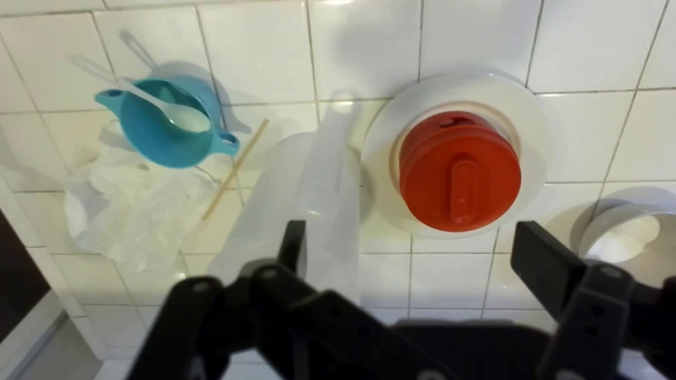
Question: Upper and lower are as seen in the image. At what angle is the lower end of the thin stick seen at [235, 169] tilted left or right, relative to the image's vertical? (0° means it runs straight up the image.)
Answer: 32° left

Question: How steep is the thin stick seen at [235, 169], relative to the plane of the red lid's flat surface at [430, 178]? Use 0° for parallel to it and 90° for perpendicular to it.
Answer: 3°

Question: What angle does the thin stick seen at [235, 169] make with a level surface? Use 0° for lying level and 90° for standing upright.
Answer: 0°

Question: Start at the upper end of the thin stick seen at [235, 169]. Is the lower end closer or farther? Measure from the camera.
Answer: Farther

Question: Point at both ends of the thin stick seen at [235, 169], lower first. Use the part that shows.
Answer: [203, 220] and [267, 118]

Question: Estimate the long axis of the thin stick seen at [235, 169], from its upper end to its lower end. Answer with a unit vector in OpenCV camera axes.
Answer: (-0.57, 0.67, 0.47)

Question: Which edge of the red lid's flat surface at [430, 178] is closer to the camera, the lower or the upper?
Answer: The upper edge

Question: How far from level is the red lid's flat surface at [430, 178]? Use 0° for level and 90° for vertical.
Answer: 5°

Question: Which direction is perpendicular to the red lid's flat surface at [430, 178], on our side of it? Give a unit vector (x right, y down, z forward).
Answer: (-0.08, 0.47, -0.88)

